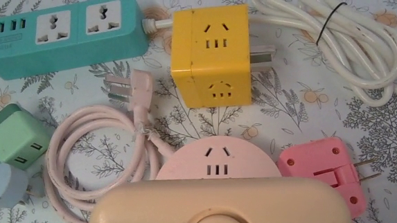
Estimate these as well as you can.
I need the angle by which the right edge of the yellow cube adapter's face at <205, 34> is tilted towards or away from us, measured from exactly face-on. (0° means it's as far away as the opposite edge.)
11 deg towards
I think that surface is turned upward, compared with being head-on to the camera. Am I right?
Yes
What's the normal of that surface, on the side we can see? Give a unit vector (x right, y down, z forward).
x=-0.18, y=-0.45, z=-0.87
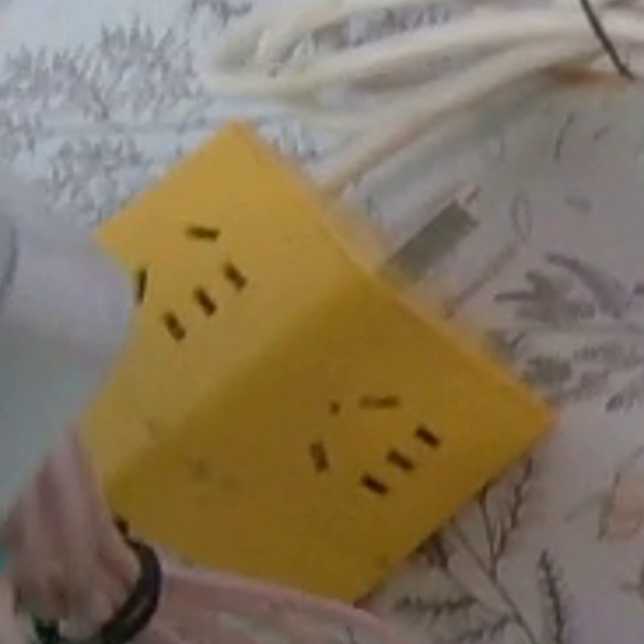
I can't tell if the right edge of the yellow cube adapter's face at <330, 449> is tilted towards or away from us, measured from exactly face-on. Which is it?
Away
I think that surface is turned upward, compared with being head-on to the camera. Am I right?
No
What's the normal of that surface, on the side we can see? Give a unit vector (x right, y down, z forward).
x=0.37, y=0.54, z=-0.76
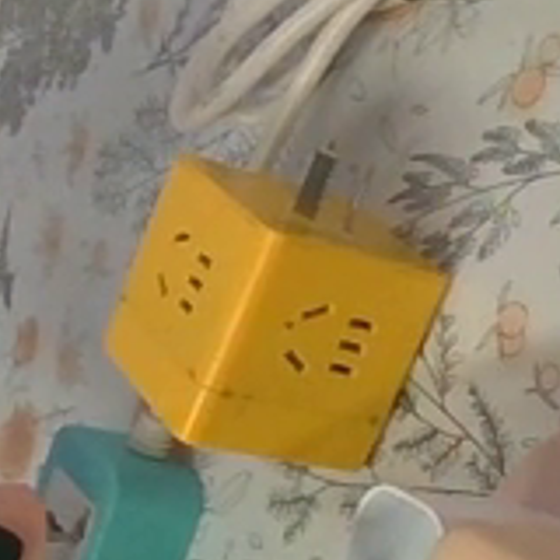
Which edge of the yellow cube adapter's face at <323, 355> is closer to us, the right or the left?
Left
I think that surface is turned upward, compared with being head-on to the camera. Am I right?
No
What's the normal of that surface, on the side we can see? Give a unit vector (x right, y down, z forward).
x=0.45, y=0.41, z=-0.80
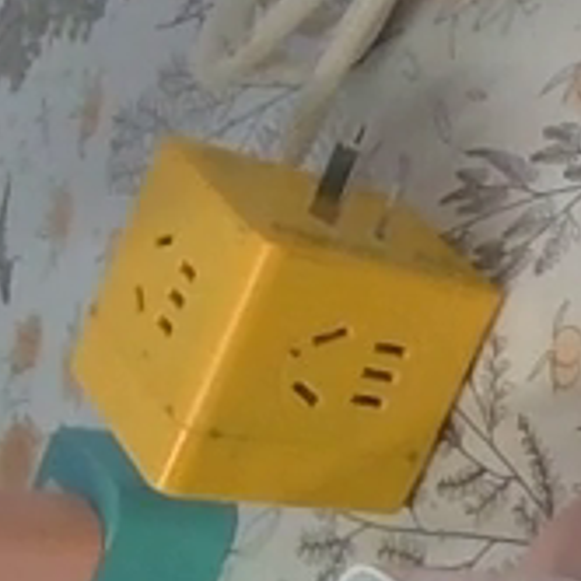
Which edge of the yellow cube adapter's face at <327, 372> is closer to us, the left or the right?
Left
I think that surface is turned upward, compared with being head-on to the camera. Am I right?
No
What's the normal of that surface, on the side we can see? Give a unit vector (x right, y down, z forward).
x=0.37, y=0.44, z=-0.82
